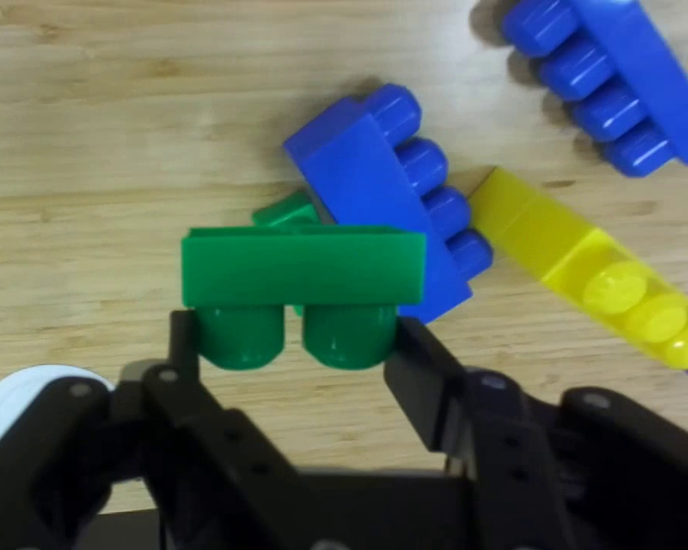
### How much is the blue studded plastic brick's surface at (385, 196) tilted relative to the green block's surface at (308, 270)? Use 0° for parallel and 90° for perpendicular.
22 degrees

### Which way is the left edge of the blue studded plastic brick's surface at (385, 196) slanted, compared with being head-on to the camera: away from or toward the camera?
toward

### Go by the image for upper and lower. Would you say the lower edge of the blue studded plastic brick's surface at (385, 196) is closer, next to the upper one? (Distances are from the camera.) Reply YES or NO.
NO

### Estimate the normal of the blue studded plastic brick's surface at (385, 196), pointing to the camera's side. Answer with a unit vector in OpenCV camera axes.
x=0.31, y=0.54, z=-0.78

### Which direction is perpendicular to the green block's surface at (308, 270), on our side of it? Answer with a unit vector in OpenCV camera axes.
x=0.22, y=0.21, z=-0.95

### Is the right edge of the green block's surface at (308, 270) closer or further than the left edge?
further

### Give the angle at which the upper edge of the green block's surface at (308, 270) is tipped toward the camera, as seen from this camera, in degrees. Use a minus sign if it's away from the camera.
12

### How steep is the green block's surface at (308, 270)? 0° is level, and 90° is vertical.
21 degrees

